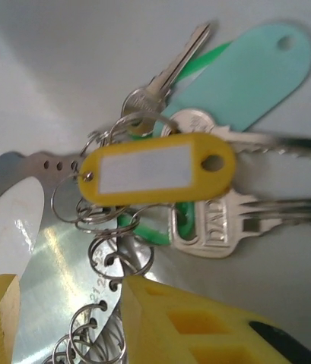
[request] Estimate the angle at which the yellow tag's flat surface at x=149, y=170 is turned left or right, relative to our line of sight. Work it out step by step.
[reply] Normal (right, down, forward): (-0.24, -0.30, -0.92)
Result: Left by 16°
